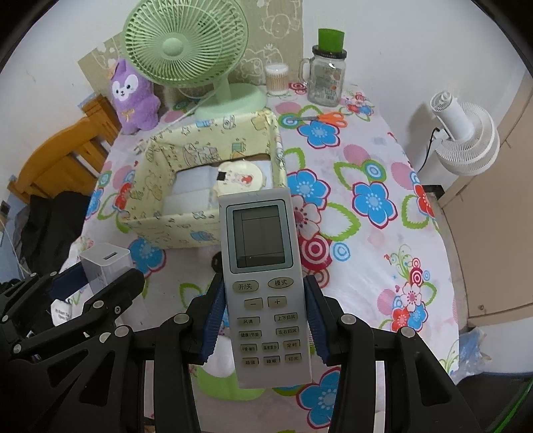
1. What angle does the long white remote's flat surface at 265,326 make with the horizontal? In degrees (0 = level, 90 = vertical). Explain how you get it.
Normal (right, down, forward): [-0.06, -0.20, -0.98]
Up: [-0.08, -0.45, -0.89]
Result: 15 degrees
